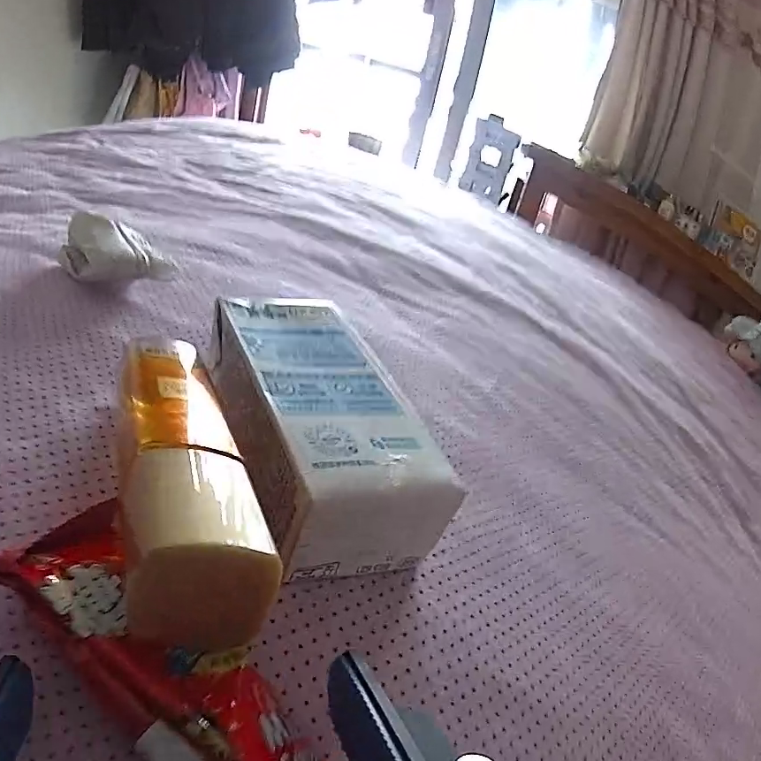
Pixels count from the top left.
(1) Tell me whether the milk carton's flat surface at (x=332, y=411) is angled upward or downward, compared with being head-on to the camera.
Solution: up
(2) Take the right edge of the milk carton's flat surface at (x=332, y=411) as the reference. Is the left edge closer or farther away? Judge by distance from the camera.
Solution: closer
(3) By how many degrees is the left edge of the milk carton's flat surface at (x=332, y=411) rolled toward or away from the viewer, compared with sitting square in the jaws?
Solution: toward by 4 degrees
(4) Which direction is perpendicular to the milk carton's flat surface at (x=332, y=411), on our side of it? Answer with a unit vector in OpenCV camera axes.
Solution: [0.31, -0.82, -0.47]
